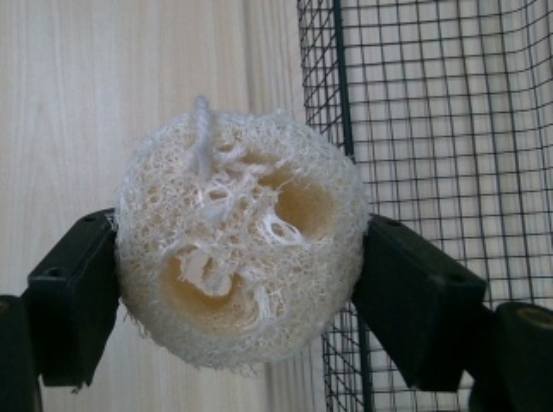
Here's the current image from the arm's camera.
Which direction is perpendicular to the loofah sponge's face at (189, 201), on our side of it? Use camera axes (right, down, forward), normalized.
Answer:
(0.23, 0.14, -0.96)
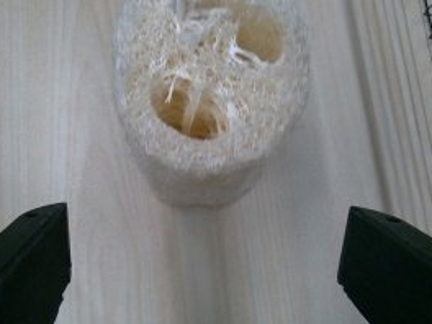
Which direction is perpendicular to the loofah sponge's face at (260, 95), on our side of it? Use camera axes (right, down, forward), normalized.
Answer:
(0.20, -0.11, -0.97)
